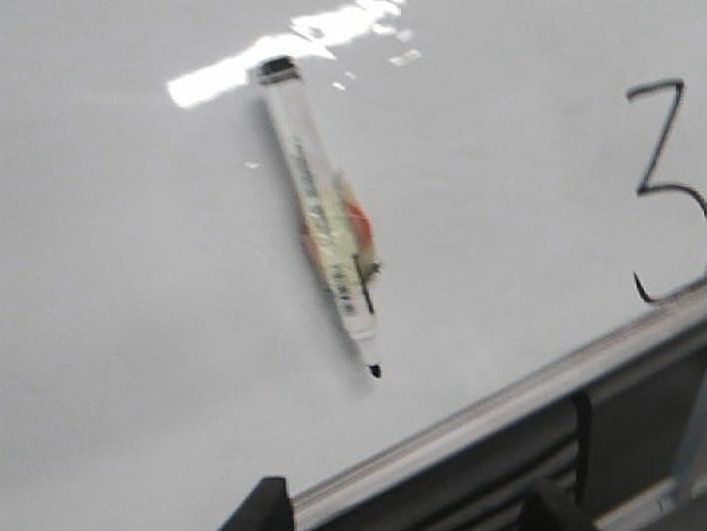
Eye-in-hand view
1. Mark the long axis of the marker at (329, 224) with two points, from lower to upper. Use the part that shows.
(379, 376) and (274, 58)
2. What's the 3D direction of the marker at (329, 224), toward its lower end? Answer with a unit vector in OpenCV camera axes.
x=0.30, y=0.94, z=0.17
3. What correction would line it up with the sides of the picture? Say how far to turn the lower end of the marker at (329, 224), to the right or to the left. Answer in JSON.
{"turn": "left", "degrees": 18}
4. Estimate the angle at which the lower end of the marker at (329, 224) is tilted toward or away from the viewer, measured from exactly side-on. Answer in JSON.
{"direction": "away", "degrees": 7}
